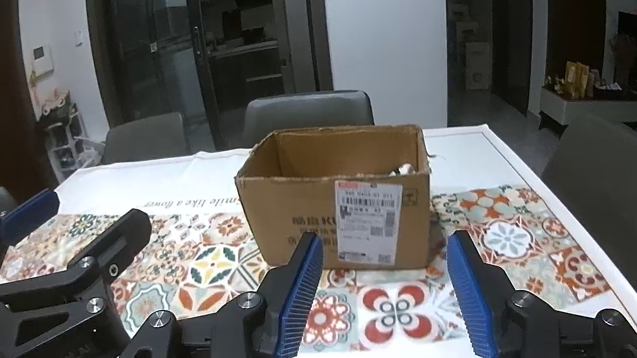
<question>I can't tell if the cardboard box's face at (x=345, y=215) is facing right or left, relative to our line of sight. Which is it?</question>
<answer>Left.</answer>
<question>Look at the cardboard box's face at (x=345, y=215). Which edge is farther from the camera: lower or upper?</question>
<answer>Lower.</answer>
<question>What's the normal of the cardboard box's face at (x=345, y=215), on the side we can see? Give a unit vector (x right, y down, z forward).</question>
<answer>[-0.22, 0.53, -0.82]</answer>
